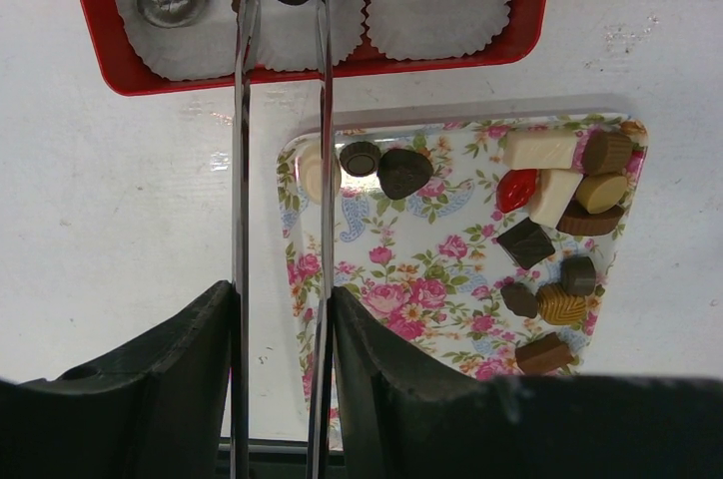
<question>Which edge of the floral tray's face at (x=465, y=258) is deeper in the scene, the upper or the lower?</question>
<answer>Lower</answer>
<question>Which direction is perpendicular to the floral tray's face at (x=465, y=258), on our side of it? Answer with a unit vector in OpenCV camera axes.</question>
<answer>[0.03, 0.48, -0.88]</answer>
